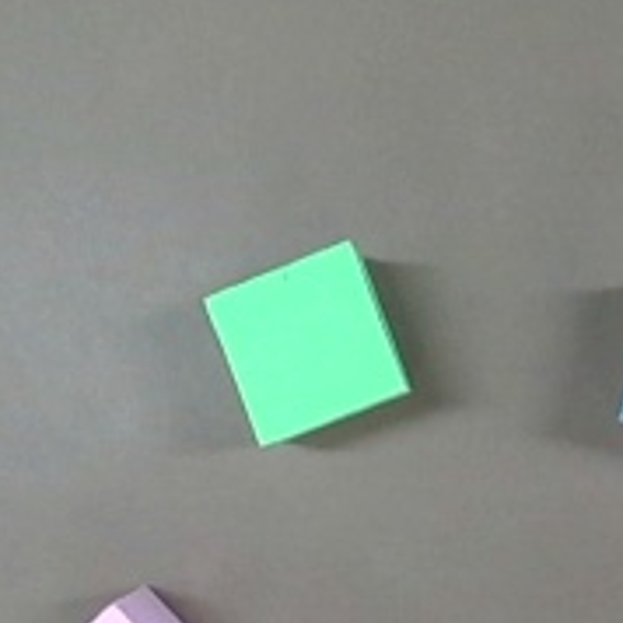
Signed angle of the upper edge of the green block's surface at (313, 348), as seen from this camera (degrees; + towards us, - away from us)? -3
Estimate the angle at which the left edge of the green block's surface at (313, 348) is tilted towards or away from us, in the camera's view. away by 5 deg
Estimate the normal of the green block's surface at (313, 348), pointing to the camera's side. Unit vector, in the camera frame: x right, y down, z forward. [-0.09, -0.07, -0.99]
